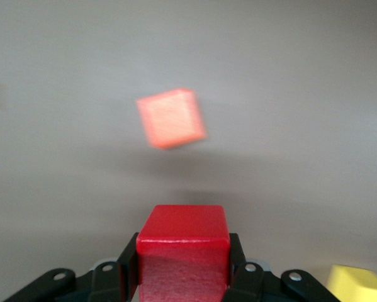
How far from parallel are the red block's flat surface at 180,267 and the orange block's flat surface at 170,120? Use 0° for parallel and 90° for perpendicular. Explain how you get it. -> Normal (right, down, forward): x=-0.05, y=0.18, z=-0.98
Other normal: x=0.01, y=0.12, z=-0.99
Result: 5 deg
